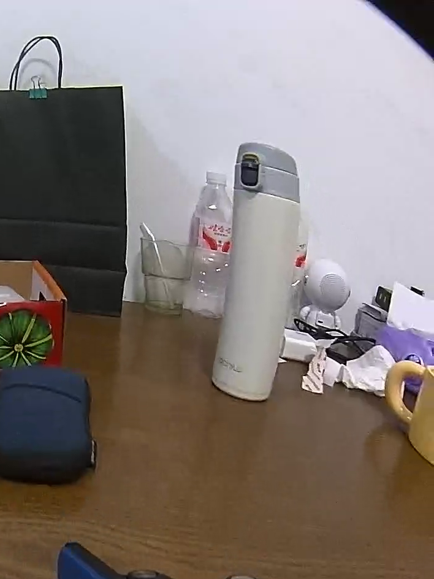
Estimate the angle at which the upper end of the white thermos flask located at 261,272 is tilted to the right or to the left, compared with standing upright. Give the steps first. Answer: Ends: upper 269,145; lower 237,397
Axis, lower to upper (right, down, forward): (0.17, -0.97, -0.17)
Up: (0.16, -0.97, -0.16)
Result: right by 1°
